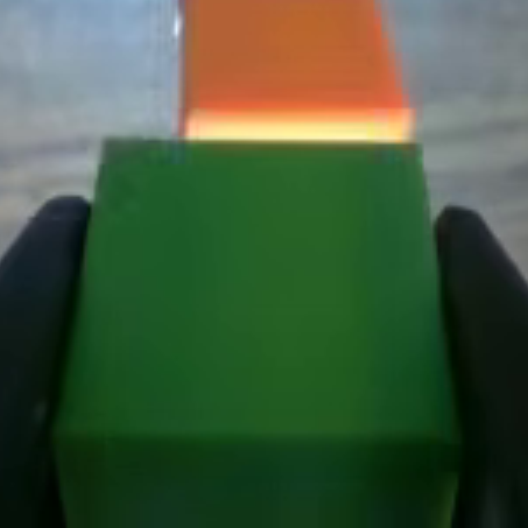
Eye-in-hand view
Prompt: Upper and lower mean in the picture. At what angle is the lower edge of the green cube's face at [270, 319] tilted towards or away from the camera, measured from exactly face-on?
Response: Towards the camera by 27°

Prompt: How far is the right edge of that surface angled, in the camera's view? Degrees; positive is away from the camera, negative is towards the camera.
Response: 2

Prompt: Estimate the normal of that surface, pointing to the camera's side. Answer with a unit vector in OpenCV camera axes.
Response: [0.02, -0.49, -0.87]

